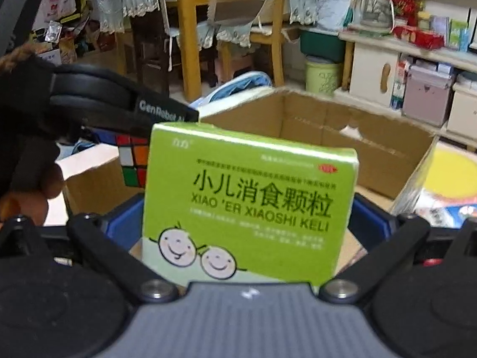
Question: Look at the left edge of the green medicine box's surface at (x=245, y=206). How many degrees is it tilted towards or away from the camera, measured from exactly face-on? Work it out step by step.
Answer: Normal (right, down, forward): x=-0.27, y=0.13, z=-0.95
Result: 15 degrees away from the camera

